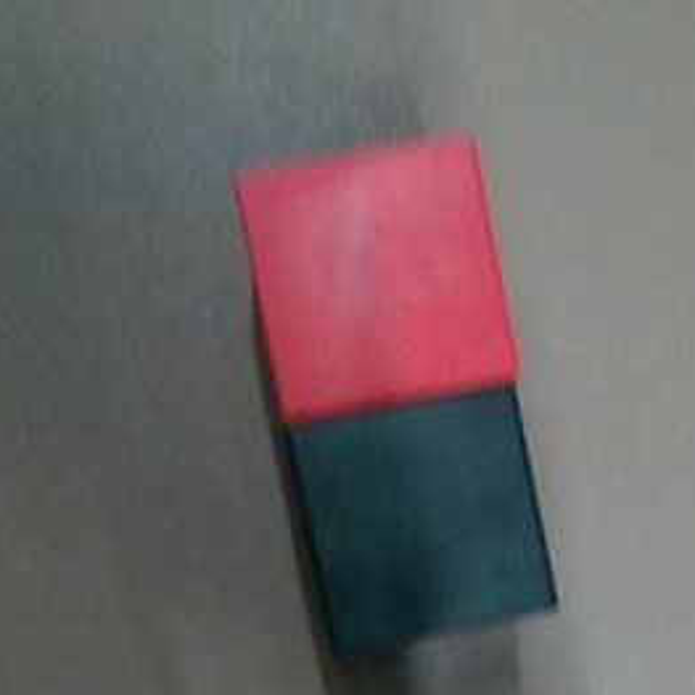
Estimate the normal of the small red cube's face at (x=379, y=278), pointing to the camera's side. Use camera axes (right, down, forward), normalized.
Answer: [0.03, -0.16, -0.99]
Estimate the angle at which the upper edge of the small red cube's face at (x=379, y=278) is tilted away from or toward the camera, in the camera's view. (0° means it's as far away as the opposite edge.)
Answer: Away by 13°
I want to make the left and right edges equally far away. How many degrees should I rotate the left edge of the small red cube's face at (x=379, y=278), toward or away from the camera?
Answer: Turn it away from the camera by 3°
